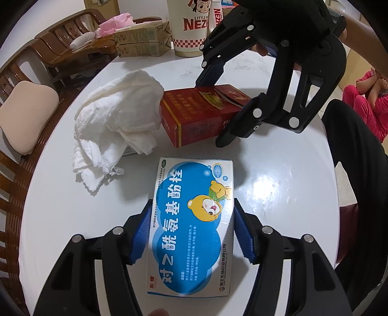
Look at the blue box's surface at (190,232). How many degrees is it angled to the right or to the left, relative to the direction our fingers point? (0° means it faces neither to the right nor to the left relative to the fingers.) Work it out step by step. Normal (right, down, forward): x=0.03, y=-0.48, z=-0.88
Fingers: x=-0.02, y=-0.23, z=0.97
Result: Right by 1 degree
